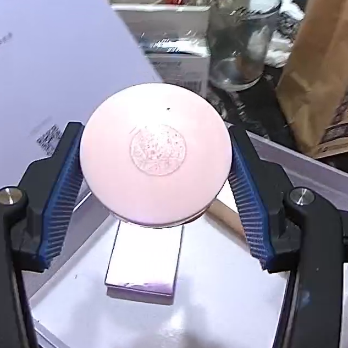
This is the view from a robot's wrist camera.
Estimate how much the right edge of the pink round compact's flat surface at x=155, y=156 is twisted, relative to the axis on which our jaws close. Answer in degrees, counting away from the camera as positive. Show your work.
Normal (right, down, forward): x=0.08, y=-0.24, z=-0.97
Line between the fingertips: x=1.00, y=-0.01, z=0.08
Result: 1
